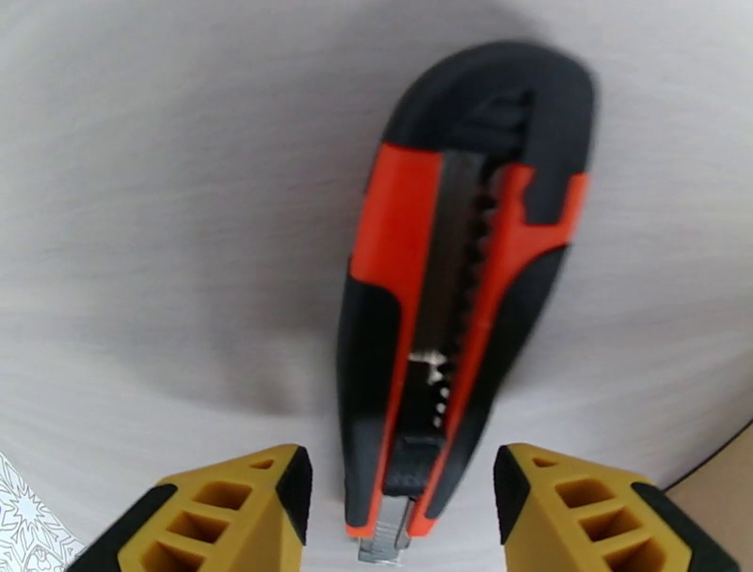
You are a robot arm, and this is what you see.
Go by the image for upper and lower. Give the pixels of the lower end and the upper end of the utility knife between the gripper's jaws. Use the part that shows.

[367, 562] and [510, 36]

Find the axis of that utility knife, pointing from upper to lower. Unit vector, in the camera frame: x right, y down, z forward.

[-0.17, 0.90, 0.41]

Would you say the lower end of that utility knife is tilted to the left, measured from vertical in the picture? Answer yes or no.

Yes.

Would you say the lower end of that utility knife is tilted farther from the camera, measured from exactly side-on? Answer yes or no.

Yes.

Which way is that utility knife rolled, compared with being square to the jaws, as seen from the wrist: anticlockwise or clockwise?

Clockwise.

